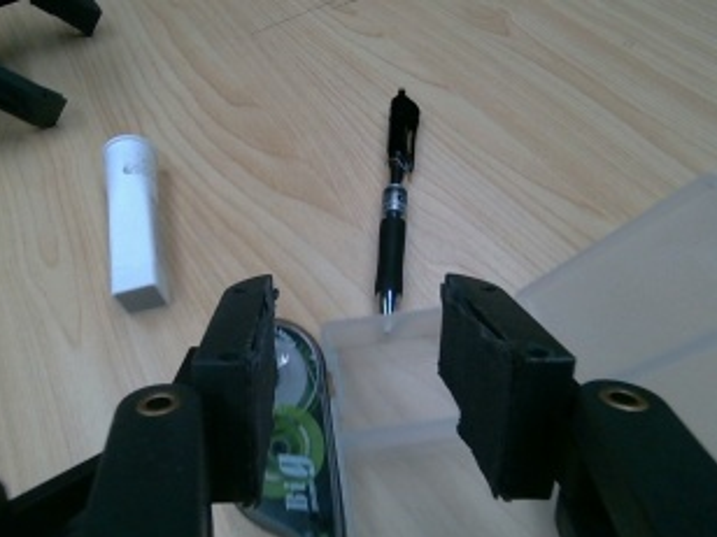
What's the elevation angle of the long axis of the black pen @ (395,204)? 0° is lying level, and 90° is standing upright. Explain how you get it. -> Ends: upper (406,89); lower (385,312)
Axis, lower to upper (right, down, forward): x=0.11, y=-0.81, z=0.57
Up: x=-0.01, y=-0.56, z=-0.83
Result: 1 degree
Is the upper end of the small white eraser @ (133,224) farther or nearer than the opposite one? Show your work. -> Ends: upper (126,136); lower (140,310)
Axis, lower to upper (right, down, forward): x=-0.28, y=-0.82, z=0.49
Result: Farther
